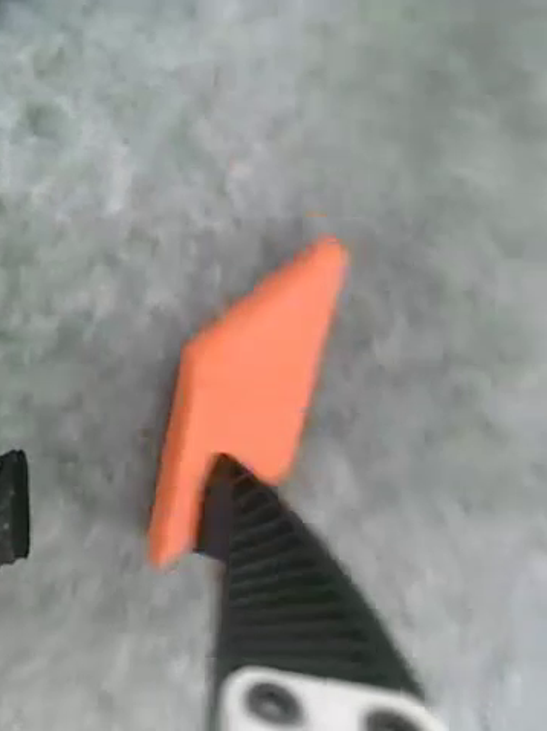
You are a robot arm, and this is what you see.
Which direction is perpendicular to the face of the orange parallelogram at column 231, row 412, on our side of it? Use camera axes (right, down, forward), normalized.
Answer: x=0.55, y=0.40, z=-0.74
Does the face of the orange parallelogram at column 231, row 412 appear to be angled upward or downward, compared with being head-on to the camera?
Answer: downward
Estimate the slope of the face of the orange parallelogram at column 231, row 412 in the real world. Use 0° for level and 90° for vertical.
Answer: 10°
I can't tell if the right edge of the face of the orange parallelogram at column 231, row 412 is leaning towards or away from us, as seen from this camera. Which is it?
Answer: away from us
